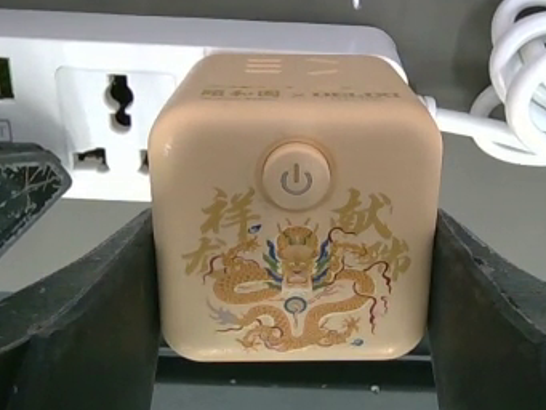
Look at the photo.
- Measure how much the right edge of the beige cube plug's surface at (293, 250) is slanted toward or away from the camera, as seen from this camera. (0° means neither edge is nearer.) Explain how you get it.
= Normal (right, down, forward): x=-0.04, y=0.36, z=-0.93
Result: 0°.
